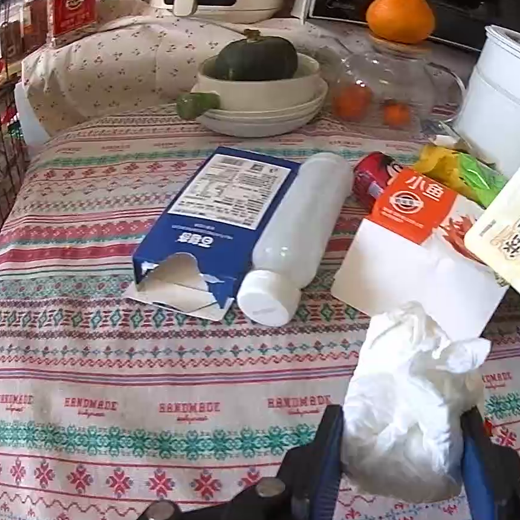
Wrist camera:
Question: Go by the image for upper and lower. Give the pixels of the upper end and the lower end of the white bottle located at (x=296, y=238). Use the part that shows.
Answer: (x=338, y=155) and (x=260, y=324)

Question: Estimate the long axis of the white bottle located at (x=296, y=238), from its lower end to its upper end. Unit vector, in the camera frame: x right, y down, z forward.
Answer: [0.36, -0.72, 0.59]

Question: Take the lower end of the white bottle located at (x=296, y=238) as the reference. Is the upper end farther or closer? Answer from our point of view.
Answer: Farther.

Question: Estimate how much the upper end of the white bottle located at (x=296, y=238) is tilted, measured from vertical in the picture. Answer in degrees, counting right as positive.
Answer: 25

